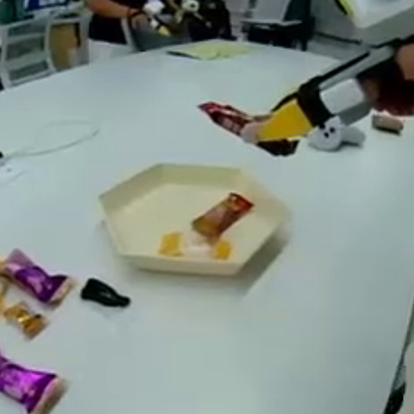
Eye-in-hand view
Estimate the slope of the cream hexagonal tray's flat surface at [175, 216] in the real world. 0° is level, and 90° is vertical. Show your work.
Normal (right, down, forward): [0.03, -0.85, -0.53]
Up: [0.04, -0.84, -0.53]
Result: 1°
